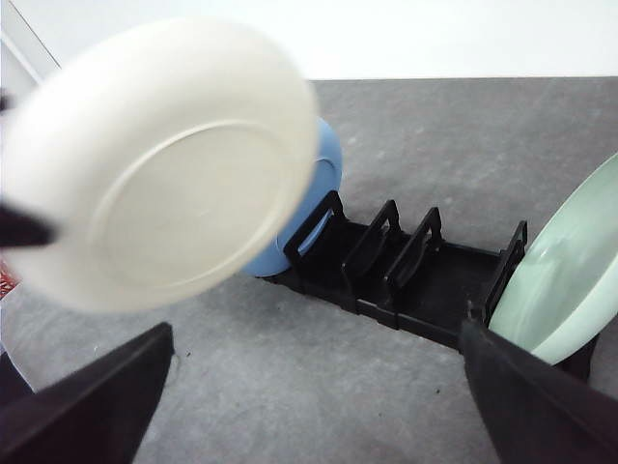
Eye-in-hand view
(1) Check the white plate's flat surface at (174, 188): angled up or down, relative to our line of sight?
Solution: Down.
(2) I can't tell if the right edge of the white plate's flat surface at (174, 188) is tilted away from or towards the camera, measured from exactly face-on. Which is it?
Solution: Away.
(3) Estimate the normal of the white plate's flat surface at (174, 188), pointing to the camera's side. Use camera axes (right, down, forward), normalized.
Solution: x=0.60, y=0.55, z=-0.57
